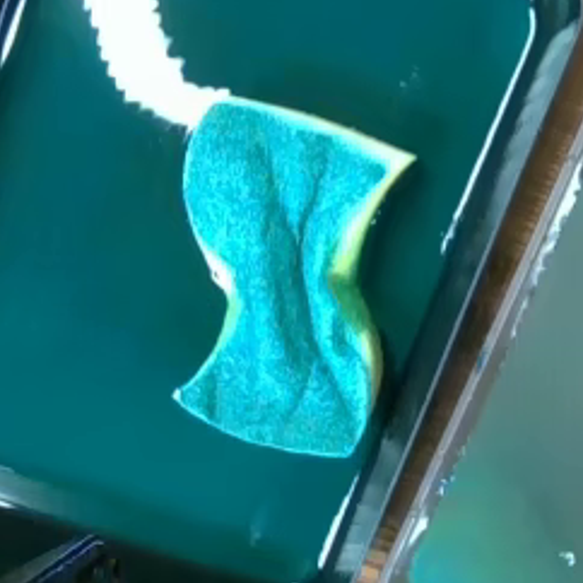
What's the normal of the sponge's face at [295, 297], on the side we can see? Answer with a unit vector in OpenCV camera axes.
x=-0.09, y=0.19, z=-0.98
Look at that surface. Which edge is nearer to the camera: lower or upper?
upper
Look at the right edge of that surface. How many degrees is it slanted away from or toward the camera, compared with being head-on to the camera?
5° toward
